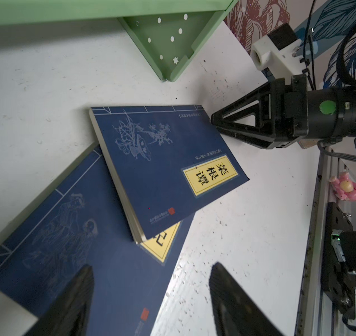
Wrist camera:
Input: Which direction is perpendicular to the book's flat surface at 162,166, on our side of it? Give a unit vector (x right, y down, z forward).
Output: x=0.57, y=-0.46, z=-0.68
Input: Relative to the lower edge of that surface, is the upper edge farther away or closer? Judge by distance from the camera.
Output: Farther away.
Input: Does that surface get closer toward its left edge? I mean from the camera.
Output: Yes.
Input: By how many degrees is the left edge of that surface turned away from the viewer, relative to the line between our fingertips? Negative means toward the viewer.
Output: -28
